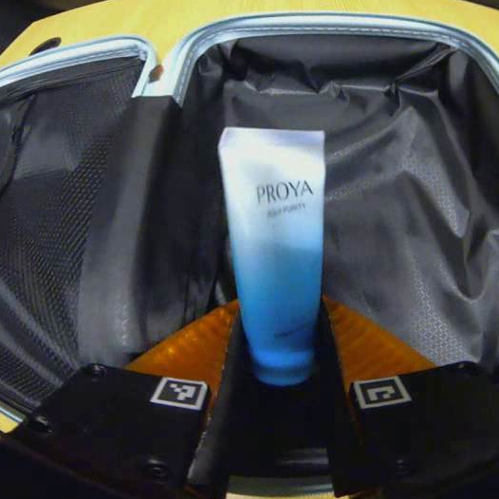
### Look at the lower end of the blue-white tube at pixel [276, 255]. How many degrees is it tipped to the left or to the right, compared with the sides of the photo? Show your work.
Ends: lower [284, 385]; upper [269, 125]
Result: to the right by 3°

